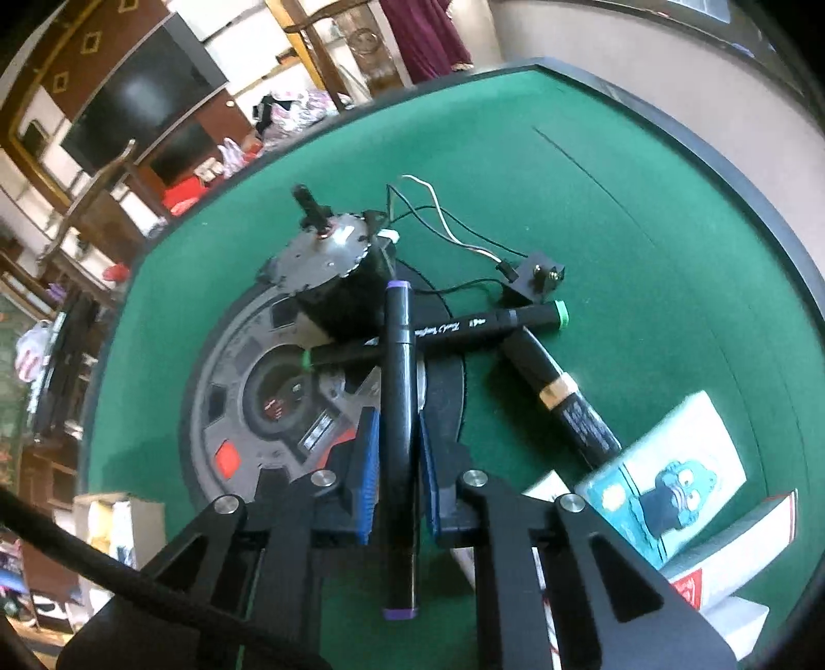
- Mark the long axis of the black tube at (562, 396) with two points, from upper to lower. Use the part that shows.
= (511, 334) and (608, 461)
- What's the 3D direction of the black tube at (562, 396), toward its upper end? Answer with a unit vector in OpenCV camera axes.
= x=-0.44, y=-0.69, z=0.58
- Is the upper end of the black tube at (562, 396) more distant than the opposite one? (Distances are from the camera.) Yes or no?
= Yes.
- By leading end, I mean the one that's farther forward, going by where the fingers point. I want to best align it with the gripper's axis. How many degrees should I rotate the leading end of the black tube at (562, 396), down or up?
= Turn it down by 35°.
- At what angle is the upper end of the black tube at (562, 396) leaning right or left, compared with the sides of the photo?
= Left by 37°.
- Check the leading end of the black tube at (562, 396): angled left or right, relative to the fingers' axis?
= Left.
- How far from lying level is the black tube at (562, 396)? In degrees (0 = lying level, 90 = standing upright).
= 2°.
